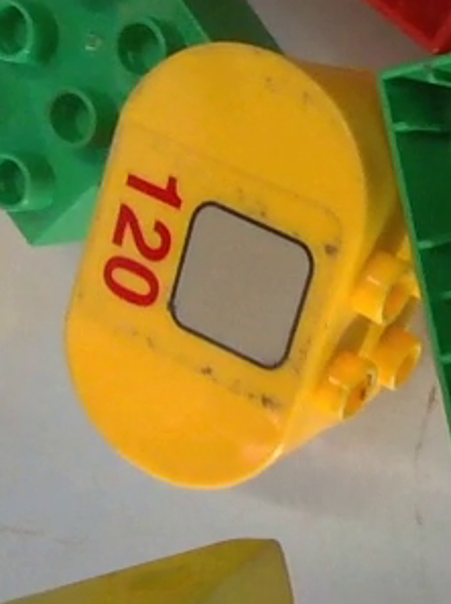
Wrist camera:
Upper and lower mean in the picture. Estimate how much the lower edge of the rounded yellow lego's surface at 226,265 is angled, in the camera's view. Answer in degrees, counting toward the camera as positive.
-10
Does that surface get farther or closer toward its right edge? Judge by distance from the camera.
closer
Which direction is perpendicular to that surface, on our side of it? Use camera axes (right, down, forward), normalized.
x=-0.57, y=0.19, z=-0.80
